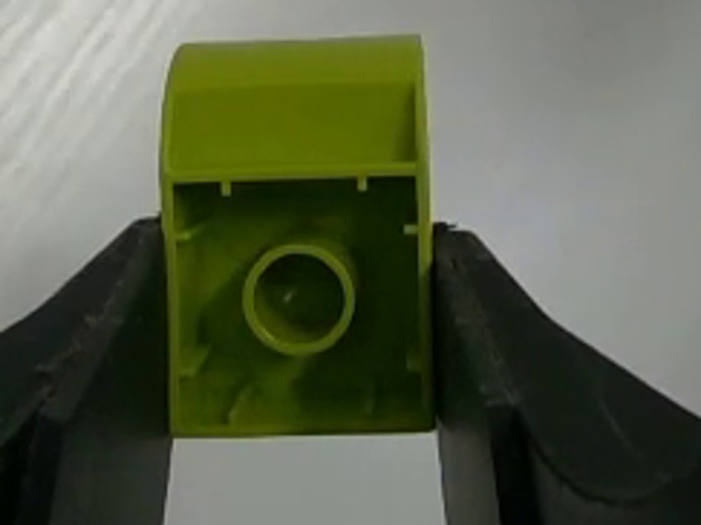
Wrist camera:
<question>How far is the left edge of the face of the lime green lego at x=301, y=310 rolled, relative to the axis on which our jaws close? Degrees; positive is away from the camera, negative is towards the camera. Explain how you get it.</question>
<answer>Normal (right, down, forward): (-0.05, 0.06, -1.00)
Line between the fingertips: (1.00, -0.01, 0.00)
Result: 3</answer>
